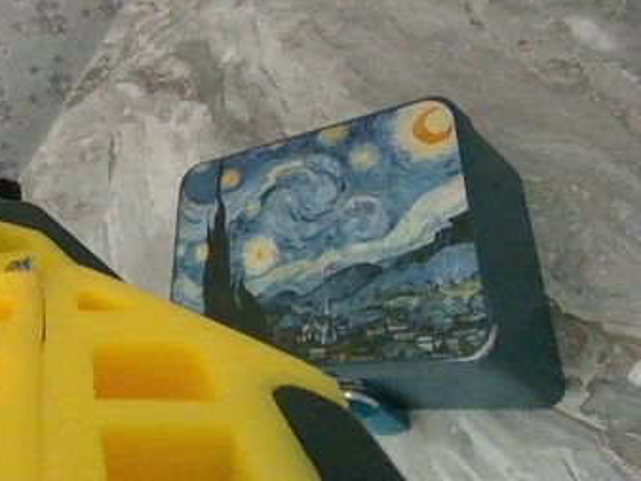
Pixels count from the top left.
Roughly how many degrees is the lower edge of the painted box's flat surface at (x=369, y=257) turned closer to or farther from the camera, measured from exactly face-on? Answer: 22 deg closer
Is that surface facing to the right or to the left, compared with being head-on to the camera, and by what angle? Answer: 30 deg left
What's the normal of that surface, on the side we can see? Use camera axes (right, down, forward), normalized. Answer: [-0.51, -0.34, -0.79]
